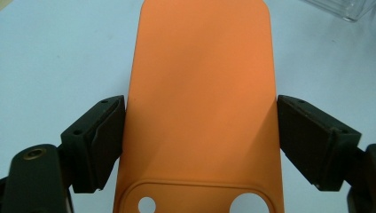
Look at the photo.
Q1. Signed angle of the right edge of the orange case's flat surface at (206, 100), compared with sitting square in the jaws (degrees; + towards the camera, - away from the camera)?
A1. 0

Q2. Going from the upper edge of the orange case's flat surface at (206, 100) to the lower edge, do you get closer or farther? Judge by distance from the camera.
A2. closer

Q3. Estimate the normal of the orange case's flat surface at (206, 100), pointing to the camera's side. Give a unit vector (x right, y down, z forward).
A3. (0.00, -0.25, -0.97)

